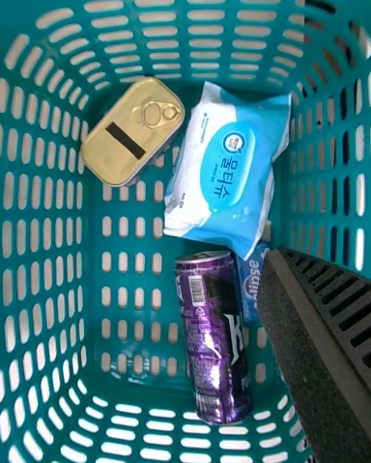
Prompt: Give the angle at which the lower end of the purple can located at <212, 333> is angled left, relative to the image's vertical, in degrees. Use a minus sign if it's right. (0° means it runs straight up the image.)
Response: -7

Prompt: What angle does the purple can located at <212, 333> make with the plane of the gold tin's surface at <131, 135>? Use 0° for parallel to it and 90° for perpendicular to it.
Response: 1 degree

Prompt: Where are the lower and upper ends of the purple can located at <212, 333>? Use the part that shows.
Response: <224, 424> and <202, 252>

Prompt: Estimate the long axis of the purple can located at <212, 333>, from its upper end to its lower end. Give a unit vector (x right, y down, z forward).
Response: (0.13, 0.99, 0.06)

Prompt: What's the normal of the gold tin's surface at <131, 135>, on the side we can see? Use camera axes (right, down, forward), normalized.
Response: (-0.02, 0.04, -1.00)

